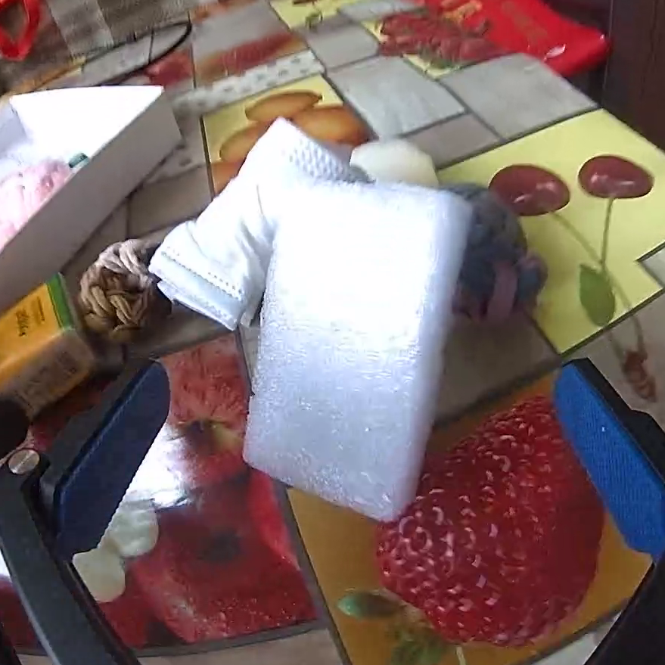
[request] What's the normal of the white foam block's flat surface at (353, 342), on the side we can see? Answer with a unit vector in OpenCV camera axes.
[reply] (-0.46, 0.00, -0.89)
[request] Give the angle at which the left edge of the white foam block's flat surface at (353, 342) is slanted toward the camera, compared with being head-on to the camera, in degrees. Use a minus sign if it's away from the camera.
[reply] -25
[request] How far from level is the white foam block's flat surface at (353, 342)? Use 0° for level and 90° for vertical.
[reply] 35°
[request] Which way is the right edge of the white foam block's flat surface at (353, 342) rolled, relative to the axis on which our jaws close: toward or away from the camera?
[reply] Toward the camera
